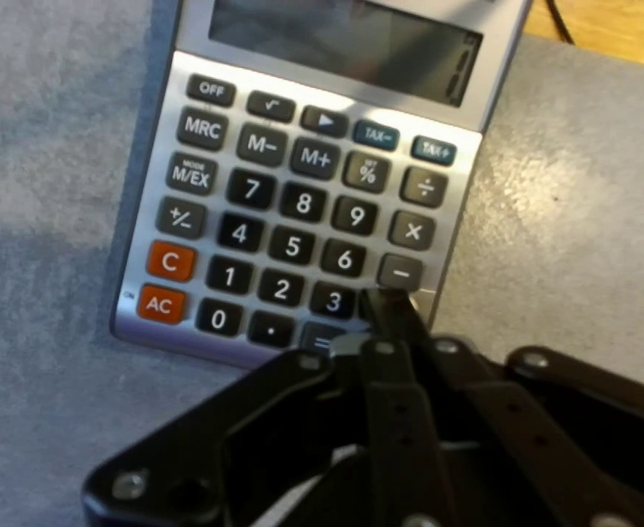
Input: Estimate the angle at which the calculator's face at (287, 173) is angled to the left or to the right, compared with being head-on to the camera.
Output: 3 degrees to the right
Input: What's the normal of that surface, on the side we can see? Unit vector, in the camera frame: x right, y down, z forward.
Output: [0.12, 0.08, -0.99]
